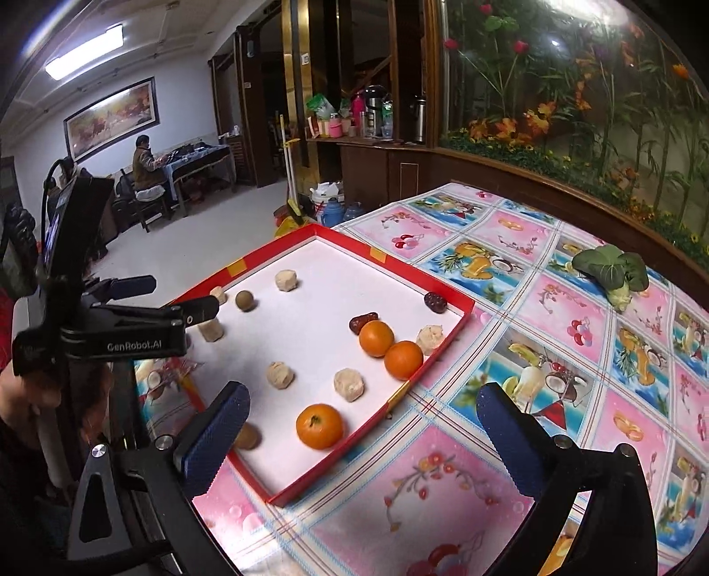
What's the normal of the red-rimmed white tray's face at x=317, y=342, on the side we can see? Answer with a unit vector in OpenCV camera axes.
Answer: x=-0.04, y=-0.76, z=-0.64
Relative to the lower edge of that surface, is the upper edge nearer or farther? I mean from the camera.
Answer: Farther.
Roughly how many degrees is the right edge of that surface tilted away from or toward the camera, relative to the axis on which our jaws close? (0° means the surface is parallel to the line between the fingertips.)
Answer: Toward the camera by 2 deg.
